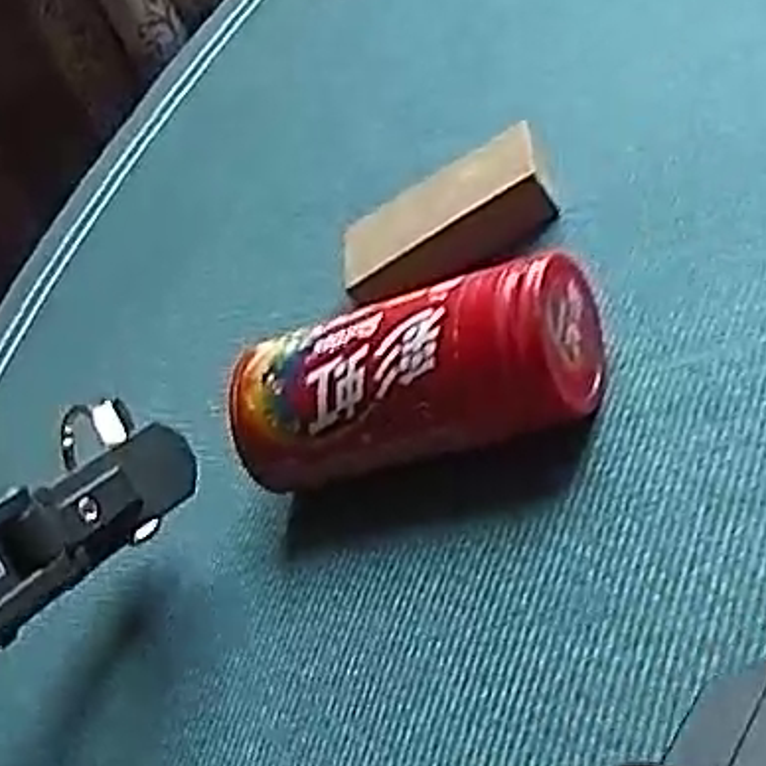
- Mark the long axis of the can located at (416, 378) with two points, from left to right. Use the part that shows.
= (231, 435) and (604, 322)
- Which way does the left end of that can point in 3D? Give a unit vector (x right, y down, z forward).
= x=-0.79, y=0.23, z=0.57
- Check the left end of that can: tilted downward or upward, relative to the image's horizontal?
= downward
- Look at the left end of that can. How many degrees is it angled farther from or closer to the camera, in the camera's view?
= farther from the camera by 34°
